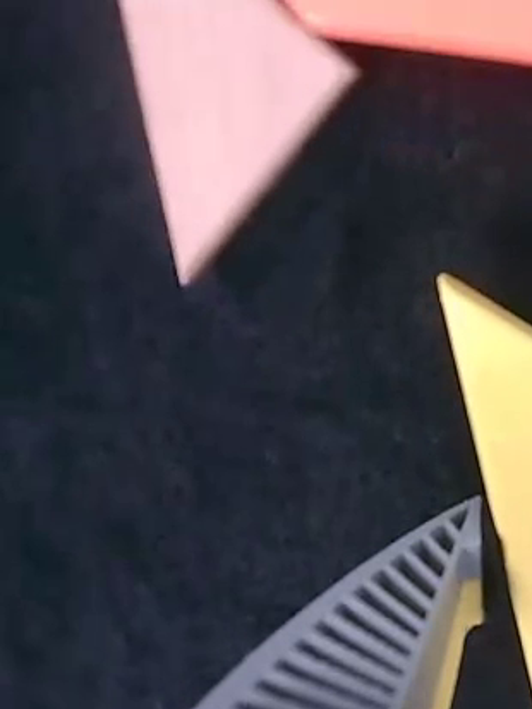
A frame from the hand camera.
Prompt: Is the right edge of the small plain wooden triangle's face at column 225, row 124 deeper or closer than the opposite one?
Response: Closer

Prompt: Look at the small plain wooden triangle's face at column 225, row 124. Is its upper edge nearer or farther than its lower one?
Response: Nearer

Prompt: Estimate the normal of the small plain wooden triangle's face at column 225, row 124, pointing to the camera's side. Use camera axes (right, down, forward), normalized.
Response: (-0.39, 0.38, -0.84)

